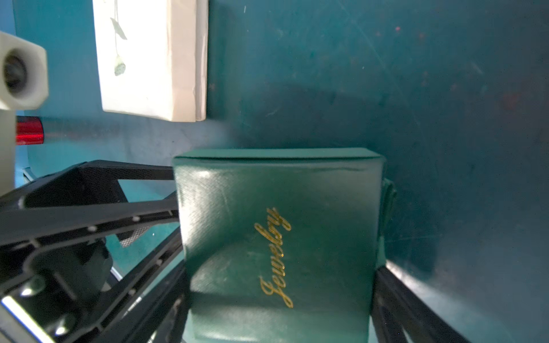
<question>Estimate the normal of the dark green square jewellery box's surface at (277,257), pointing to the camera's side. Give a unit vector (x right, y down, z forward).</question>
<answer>x=-0.05, y=0.20, z=-0.98</answer>
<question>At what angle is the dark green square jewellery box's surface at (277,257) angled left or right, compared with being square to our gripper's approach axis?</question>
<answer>Left by 3°</answer>
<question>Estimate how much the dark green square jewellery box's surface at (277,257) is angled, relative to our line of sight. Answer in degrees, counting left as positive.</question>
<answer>3</answer>
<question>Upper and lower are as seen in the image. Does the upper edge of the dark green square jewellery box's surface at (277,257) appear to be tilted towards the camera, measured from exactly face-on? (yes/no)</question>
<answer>Yes</answer>
